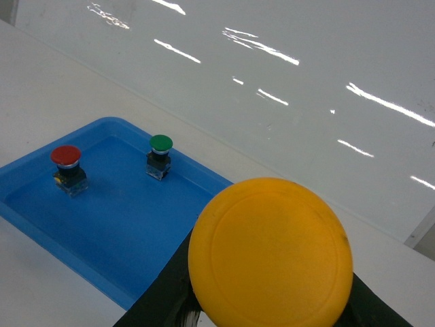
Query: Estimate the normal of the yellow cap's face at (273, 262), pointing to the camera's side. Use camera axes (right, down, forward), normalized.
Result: x=-0.02, y=-0.39, z=-0.92
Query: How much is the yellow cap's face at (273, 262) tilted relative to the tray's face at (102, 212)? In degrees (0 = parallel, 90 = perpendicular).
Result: 29°
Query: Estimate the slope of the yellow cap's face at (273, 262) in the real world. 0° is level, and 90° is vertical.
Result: 30°
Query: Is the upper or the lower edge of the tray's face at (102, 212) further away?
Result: Upper
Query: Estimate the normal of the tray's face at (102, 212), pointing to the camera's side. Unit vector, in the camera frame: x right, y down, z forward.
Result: x=0.24, y=-0.72, z=-0.65
